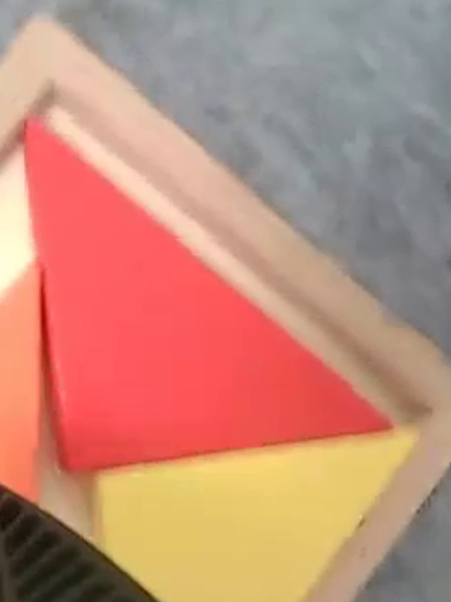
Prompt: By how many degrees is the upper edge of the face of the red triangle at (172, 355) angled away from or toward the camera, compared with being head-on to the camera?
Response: 3 degrees away

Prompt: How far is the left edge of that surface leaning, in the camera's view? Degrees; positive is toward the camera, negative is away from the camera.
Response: 18

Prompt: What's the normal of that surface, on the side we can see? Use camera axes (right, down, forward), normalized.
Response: [0.37, -0.12, -0.92]

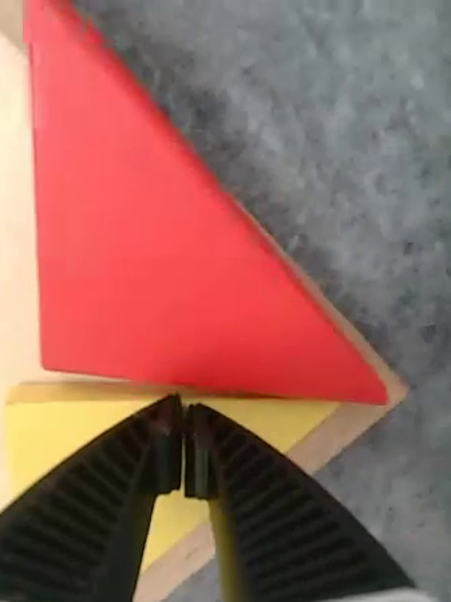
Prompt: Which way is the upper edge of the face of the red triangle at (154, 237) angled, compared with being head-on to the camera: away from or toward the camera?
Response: toward

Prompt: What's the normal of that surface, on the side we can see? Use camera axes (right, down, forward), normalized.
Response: [0.05, 0.40, -0.92]

